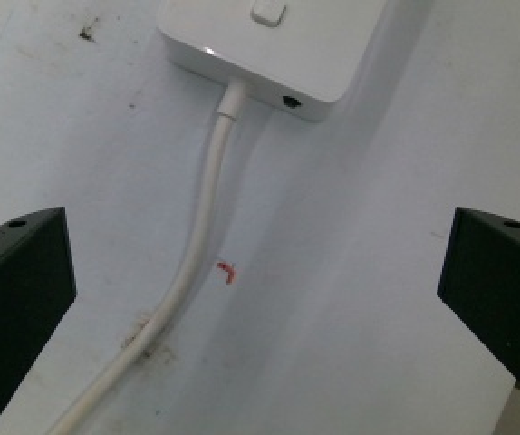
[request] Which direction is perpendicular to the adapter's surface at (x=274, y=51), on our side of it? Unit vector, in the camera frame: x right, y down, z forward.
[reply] (0.07, -0.02, -1.00)
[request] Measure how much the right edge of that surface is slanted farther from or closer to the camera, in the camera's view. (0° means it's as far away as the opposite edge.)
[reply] Farther by 6 degrees
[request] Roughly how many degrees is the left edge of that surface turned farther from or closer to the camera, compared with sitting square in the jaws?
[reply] Farther by 1 degree
